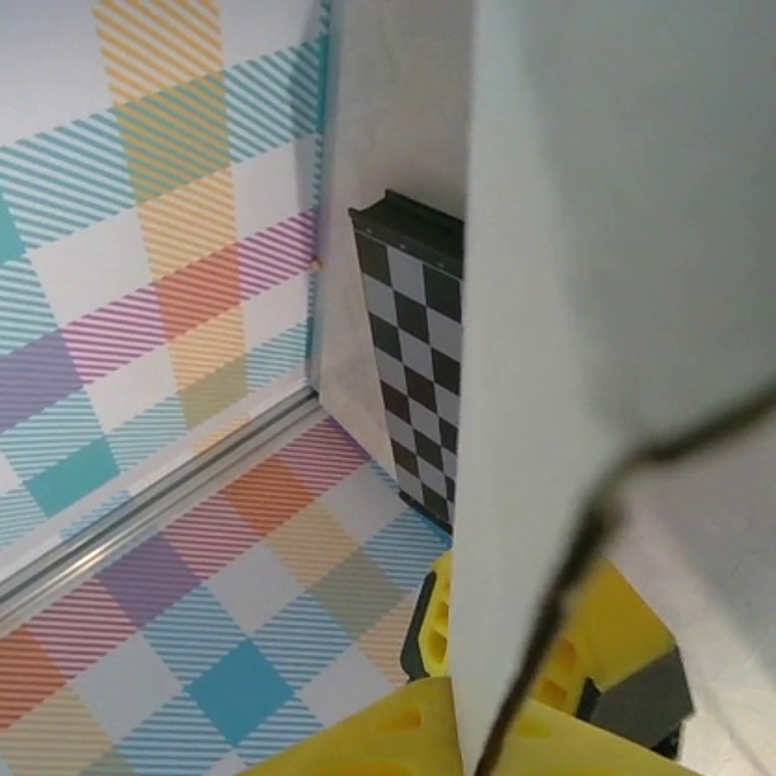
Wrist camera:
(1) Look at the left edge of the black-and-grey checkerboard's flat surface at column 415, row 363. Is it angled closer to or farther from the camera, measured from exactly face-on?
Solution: Farther
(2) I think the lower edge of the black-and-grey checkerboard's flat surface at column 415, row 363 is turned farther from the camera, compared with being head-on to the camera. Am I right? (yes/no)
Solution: Yes
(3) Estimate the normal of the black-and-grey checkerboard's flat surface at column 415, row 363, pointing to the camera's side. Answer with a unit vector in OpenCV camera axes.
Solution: x=-0.74, y=0.51, z=-0.45
